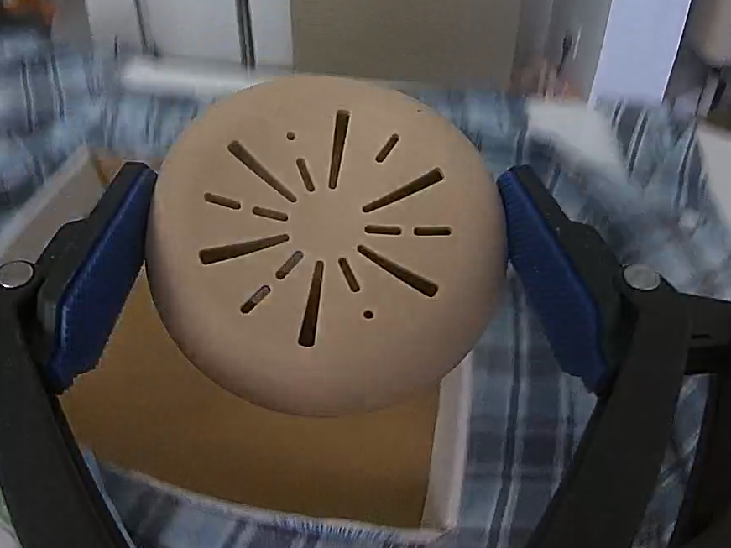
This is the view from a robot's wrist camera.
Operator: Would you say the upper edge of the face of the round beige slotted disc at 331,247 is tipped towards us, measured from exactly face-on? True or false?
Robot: False
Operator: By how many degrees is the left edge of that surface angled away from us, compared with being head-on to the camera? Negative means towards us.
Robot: -3
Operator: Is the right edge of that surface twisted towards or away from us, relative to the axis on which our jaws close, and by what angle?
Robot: 1 deg away from us
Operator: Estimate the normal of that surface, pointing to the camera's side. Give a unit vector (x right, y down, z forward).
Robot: [0.10, -0.27, -0.96]
